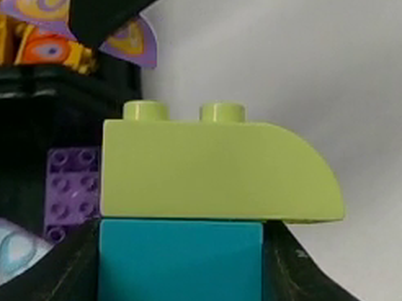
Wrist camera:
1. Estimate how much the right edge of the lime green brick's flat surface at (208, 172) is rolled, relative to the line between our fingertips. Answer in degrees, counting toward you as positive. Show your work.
Normal (right, down, forward): x=0.02, y=-0.12, z=-0.99
Line between the fingertips: x=1.00, y=0.00, z=-0.01
Result: -2
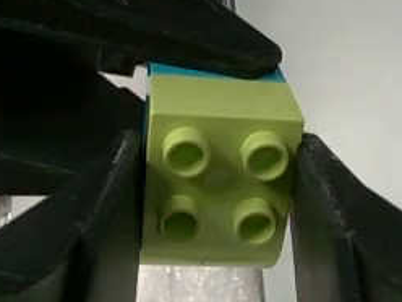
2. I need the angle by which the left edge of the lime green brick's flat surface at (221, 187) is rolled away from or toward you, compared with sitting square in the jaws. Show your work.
Normal (right, down, forward): x=0.01, y=0.45, z=-0.89
Line between the fingertips: x=1.00, y=0.00, z=-0.05
Result: Toward by 3°.
